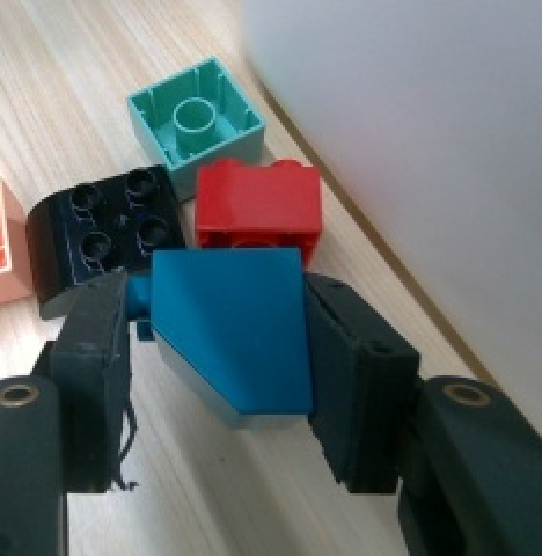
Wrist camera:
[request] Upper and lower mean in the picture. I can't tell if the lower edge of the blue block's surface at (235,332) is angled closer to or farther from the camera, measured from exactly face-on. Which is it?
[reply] closer
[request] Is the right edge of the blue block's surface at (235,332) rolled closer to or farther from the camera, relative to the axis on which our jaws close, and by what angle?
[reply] closer by 5 degrees
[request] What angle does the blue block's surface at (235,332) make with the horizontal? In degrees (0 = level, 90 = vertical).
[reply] 1 degree
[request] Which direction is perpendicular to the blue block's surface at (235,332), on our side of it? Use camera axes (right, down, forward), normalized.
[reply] x=0.11, y=-0.37, z=-0.92
